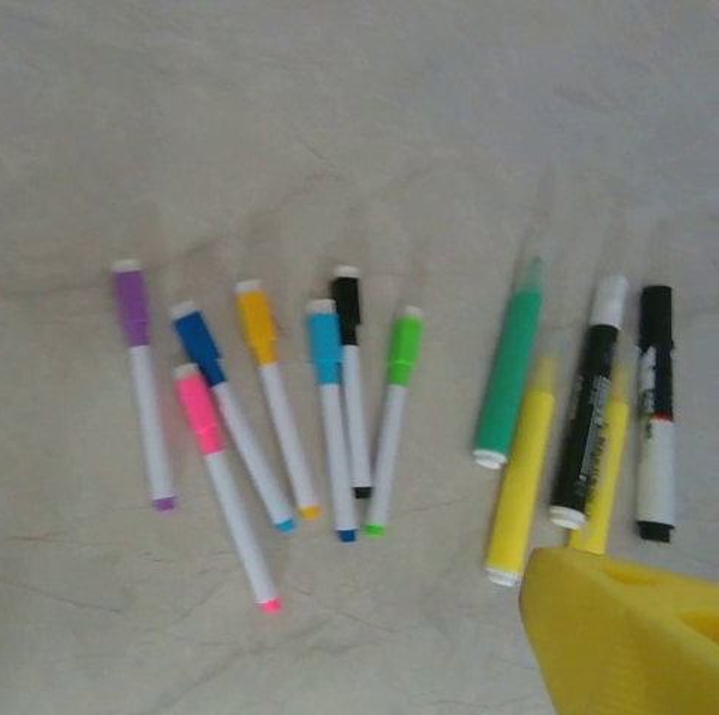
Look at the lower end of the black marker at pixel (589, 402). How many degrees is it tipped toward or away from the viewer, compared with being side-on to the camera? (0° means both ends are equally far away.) toward by 23 deg
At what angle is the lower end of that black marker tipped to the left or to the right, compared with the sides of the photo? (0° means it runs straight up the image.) left by 11 deg
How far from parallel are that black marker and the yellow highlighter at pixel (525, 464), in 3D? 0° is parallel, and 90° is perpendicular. 1 deg
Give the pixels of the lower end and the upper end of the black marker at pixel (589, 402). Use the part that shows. (565, 528) and (612, 275)
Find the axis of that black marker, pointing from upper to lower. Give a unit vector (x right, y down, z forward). [-0.28, 0.89, -0.37]
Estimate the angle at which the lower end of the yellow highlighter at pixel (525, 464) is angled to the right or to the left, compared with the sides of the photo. left by 12 deg
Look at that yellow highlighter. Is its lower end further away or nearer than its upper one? nearer
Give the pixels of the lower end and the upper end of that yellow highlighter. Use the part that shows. (499, 584) and (549, 347)
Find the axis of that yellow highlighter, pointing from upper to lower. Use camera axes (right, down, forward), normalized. [-0.27, 0.89, -0.36]
